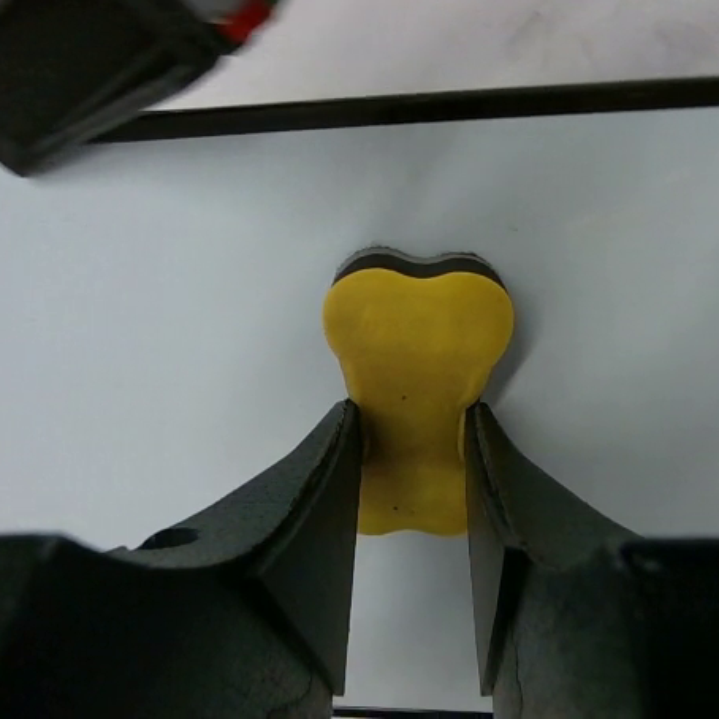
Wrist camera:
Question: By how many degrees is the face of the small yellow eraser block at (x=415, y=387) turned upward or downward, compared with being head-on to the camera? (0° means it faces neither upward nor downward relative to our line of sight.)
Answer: Down by 27 degrees.

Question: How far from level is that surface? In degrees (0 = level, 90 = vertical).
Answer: 37 degrees.

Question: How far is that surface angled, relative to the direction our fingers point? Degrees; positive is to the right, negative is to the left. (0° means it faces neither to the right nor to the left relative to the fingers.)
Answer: 2

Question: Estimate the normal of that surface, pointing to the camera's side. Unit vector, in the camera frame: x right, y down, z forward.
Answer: x=-0.11, y=0.41, z=-0.91

